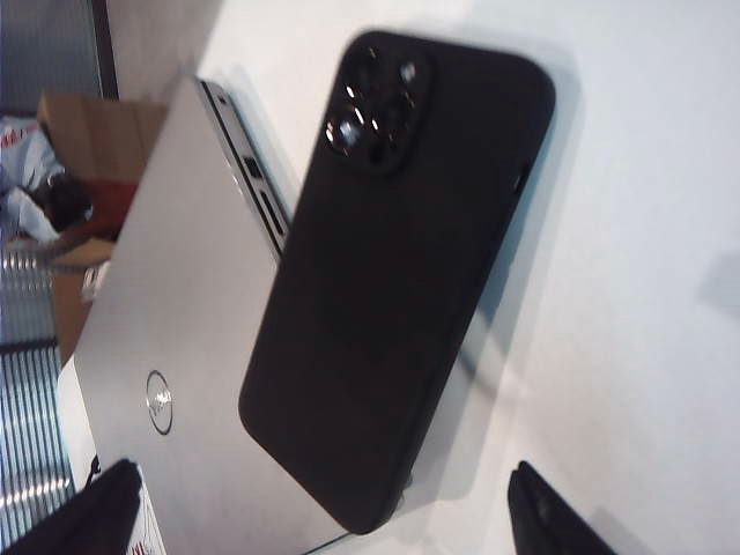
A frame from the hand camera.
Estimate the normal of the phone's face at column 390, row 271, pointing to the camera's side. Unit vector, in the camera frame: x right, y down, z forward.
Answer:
[-0.61, 0.01, -0.79]
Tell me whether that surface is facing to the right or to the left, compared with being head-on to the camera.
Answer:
to the left
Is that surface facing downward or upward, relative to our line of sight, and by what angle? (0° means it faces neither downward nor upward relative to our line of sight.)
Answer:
0°
